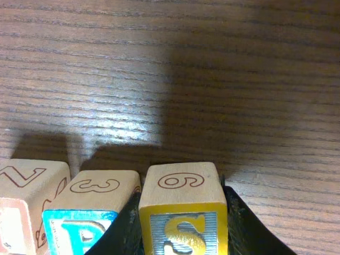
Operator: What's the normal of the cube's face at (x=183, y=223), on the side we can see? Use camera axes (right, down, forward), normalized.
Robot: x=-0.04, y=0.27, z=-0.96
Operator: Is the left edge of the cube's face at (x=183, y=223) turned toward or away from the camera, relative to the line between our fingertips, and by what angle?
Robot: 0°
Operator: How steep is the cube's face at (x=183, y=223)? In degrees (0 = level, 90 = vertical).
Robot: 4°
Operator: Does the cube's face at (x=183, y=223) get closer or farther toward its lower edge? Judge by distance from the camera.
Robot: farther
